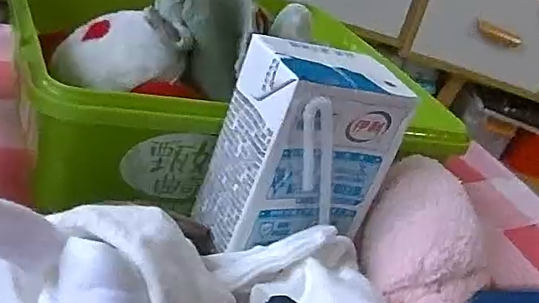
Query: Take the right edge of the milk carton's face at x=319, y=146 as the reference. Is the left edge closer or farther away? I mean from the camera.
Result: Closer
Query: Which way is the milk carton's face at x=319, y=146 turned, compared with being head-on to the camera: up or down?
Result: Down
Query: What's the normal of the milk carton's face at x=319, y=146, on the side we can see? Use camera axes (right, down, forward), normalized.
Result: [0.43, 0.54, -0.72]
